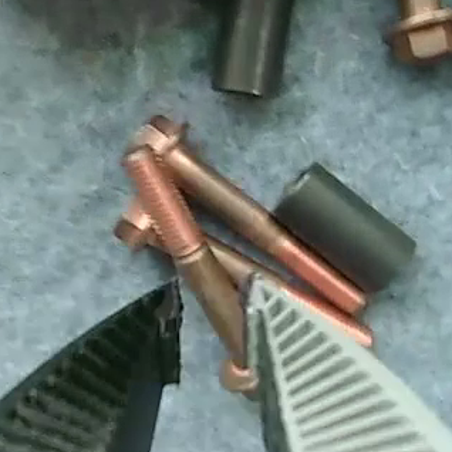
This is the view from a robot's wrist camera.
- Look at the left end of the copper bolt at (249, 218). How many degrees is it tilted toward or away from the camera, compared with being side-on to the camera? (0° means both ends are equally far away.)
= toward by 8 degrees
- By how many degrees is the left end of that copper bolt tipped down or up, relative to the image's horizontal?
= up by 39 degrees
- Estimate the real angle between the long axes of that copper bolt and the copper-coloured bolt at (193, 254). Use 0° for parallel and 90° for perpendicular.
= 26 degrees
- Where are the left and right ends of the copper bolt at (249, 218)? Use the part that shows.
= (140, 129) and (361, 309)
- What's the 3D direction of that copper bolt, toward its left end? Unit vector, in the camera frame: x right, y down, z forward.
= x=-0.77, y=-0.63, z=-0.11
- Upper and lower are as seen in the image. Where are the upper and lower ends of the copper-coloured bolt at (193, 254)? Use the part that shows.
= (134, 149) and (253, 362)
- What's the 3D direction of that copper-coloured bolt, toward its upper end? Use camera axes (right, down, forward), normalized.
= x=-0.44, y=-0.83, z=-0.34
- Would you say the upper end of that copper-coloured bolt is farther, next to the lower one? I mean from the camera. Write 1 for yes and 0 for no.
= 0
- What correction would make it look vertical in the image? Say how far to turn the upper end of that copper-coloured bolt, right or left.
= turn it right by 29 degrees
